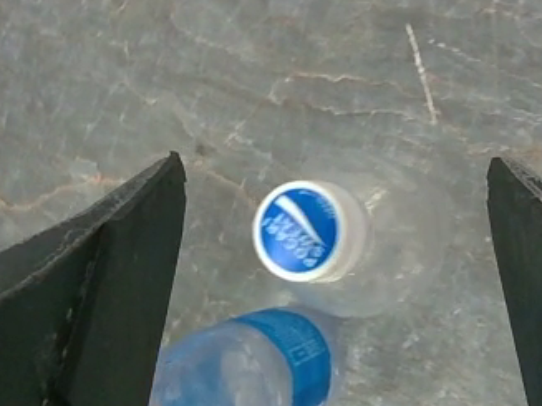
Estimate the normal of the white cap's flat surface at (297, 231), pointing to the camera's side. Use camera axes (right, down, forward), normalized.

[-0.36, -0.05, -0.93]

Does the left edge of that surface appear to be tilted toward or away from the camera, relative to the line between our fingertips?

away

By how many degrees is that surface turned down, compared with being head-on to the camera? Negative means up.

-1

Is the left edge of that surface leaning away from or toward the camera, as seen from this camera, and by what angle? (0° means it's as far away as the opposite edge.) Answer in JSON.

{"direction": "away", "degrees": 19}

